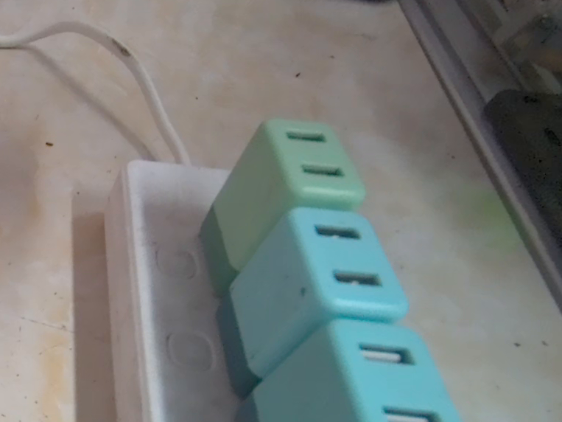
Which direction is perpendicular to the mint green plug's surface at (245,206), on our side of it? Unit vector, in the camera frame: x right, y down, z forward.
x=-0.84, y=-0.17, z=-0.51

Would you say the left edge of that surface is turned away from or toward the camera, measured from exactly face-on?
away from the camera

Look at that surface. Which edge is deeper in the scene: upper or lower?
the upper edge

